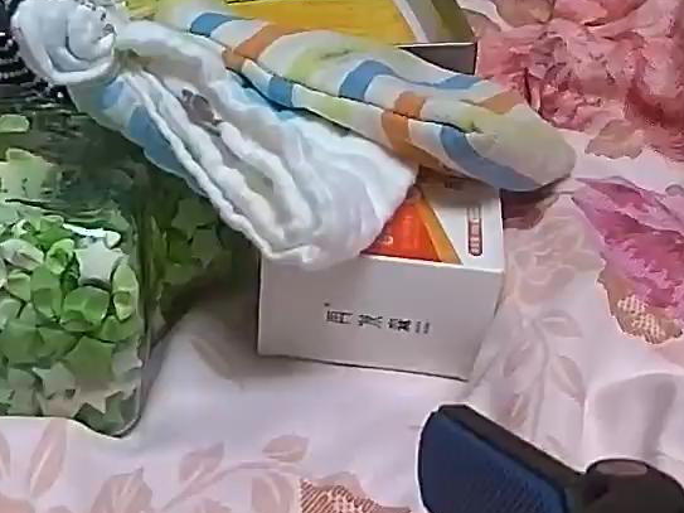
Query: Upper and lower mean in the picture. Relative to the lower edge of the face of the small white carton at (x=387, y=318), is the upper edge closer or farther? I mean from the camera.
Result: Closer.
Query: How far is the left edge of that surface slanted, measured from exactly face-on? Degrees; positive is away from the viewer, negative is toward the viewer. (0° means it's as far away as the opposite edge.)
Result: 3
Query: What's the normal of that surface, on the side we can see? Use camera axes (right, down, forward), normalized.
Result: [-0.09, 0.44, -0.89]
